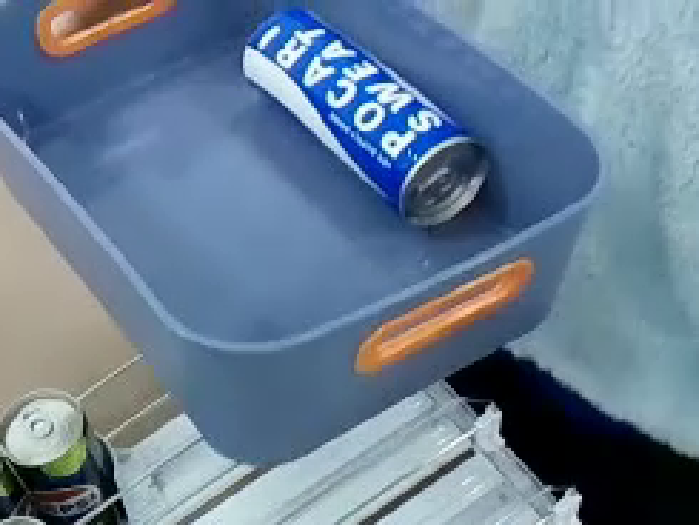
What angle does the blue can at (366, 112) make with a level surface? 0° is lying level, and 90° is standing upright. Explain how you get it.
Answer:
Ends: right (471, 201); left (257, 29)
Axis, left to right (right, down, forward): (0.61, 0.61, -0.51)
Up: (-0.07, -0.64, -0.76)
Result: 3 degrees
